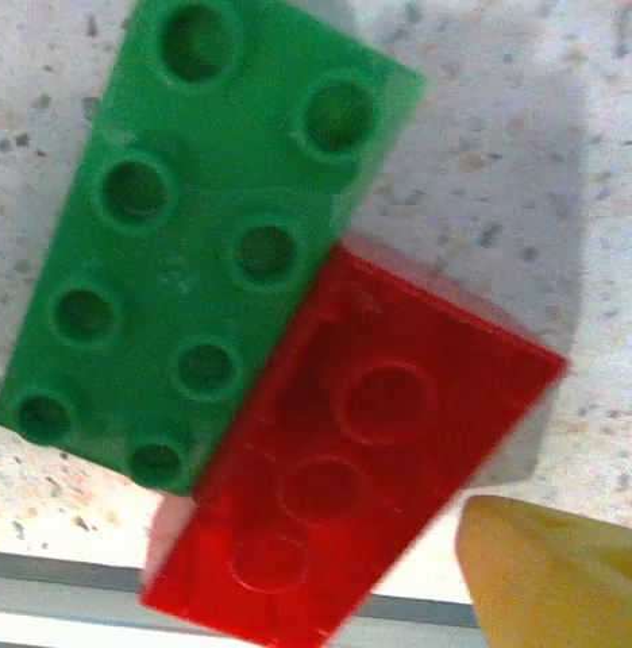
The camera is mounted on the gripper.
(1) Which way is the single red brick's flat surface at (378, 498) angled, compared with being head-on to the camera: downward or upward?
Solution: Down
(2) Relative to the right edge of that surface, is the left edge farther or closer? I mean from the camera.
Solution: Closer
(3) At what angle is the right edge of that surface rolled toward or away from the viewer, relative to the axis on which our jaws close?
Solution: Toward by 3 degrees
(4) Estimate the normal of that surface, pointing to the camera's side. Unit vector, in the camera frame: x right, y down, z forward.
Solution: x=0.13, y=0.35, z=-0.93
